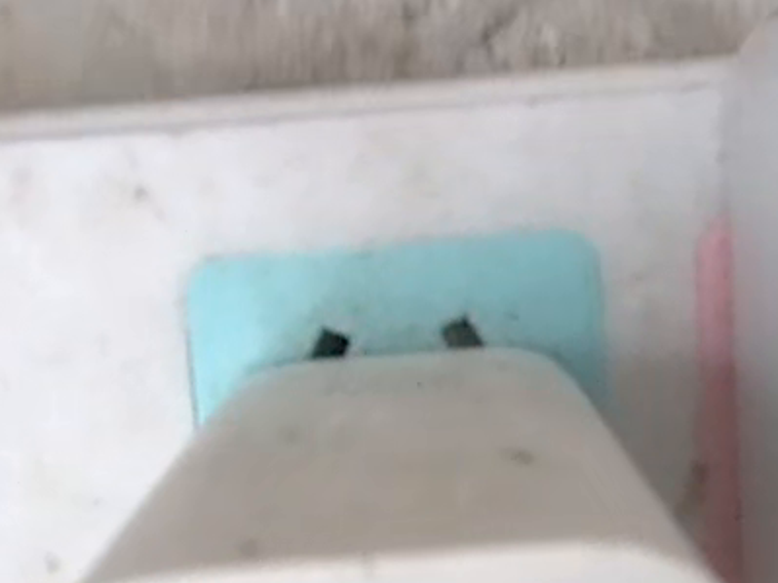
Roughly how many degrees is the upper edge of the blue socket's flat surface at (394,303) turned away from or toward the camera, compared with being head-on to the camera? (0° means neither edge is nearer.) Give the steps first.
Normal (right, down, forward): x=-0.03, y=0.09, z=-1.00
Result: 6° toward.
